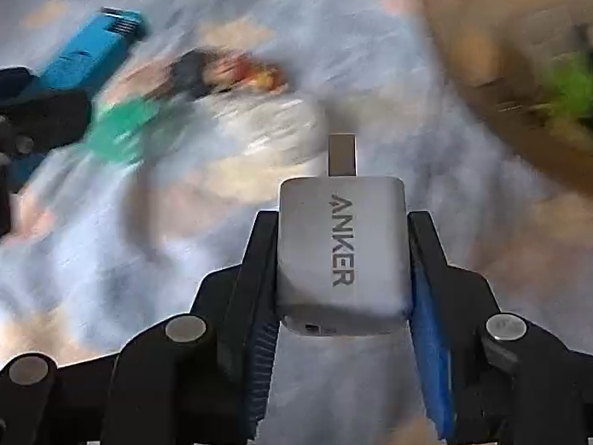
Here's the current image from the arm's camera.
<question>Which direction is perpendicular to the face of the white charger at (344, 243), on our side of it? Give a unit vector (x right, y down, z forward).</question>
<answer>[-0.12, -0.37, -0.92]</answer>
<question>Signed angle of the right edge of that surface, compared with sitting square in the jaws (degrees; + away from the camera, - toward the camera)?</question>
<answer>-4</answer>
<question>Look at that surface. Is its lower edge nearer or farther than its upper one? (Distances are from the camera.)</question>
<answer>Nearer.</answer>
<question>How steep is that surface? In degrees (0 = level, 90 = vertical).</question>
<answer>15 degrees.</answer>
